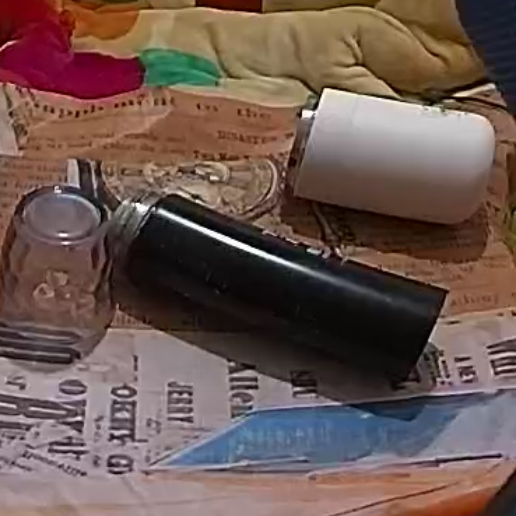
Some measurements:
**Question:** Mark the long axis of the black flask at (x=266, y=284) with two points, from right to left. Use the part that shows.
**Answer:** (x=434, y=341) and (x=102, y=212)

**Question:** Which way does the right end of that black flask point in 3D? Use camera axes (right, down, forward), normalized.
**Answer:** (0.90, 0.41, -0.16)

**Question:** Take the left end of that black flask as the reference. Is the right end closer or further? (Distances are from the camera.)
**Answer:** Closer.

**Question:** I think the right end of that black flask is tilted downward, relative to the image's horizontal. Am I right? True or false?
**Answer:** True.

